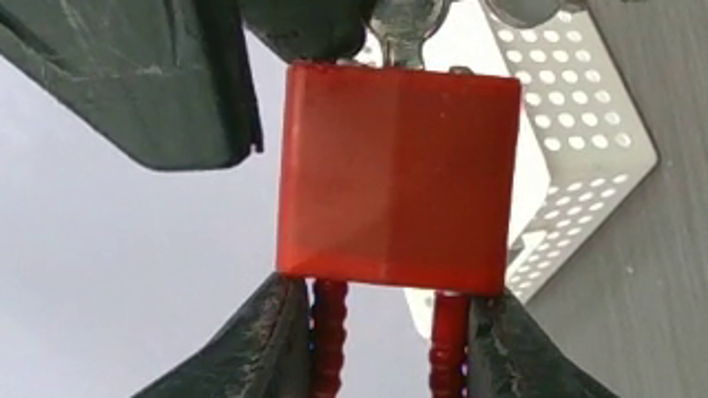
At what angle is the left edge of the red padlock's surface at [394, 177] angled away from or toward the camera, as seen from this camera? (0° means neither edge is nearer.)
Away by 4 degrees.
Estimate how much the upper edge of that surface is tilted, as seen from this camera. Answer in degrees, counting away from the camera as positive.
-5
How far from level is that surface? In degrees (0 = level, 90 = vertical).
63 degrees.
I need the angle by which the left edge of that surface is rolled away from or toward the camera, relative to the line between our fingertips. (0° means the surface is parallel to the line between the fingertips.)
Away by 4 degrees.
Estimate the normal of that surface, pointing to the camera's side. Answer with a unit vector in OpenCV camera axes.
(-0.11, 0.12, -0.99)
